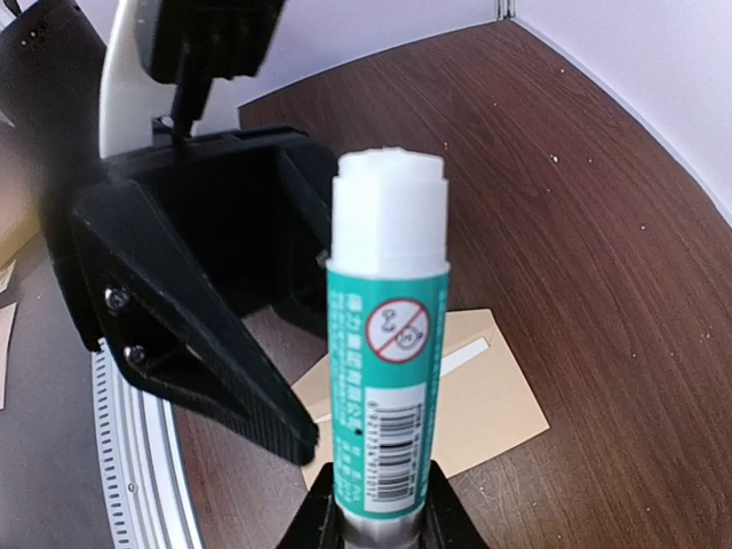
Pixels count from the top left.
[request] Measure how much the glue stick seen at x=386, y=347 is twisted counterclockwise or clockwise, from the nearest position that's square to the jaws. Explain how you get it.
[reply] Ends: upper x=388, y=149; lower x=380, y=546
Axis, lower to upper (right, down, forward): (0.00, -0.98, -0.21)
Fingers: (0.02, -0.41, 0.91)
Result: clockwise by 2°
